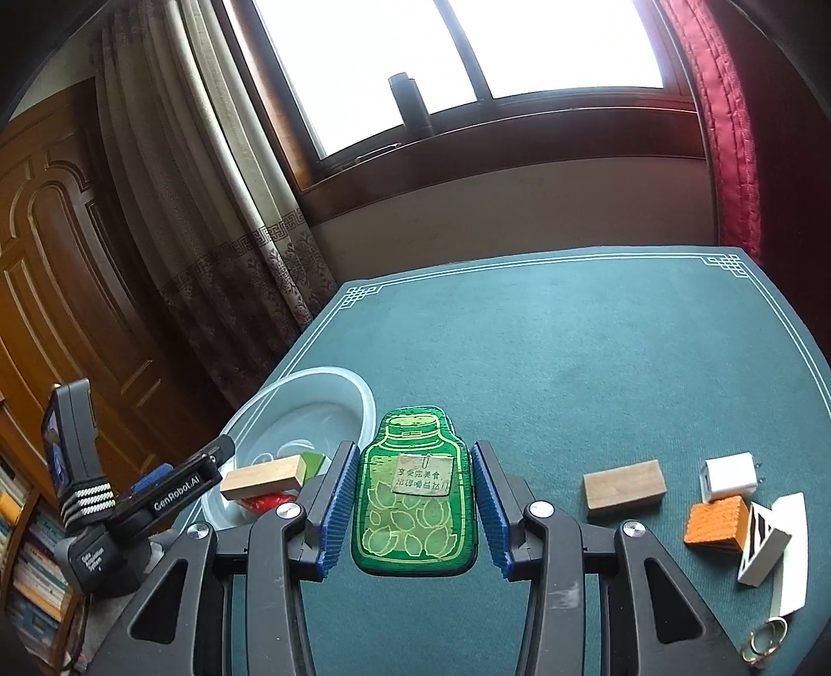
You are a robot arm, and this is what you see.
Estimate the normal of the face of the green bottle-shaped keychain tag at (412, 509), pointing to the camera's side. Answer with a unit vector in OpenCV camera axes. (-0.09, -0.65, -0.75)
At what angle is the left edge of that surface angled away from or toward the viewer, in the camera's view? 6° away
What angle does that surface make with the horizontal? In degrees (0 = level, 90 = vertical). 20°
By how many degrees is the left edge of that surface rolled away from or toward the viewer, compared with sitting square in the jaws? 5° away
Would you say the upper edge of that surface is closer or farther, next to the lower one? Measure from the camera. farther
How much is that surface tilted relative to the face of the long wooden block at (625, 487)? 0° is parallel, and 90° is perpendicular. 20°
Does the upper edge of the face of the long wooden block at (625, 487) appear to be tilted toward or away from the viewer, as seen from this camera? away
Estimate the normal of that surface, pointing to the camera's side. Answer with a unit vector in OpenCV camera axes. (-0.34, -0.77, -0.54)
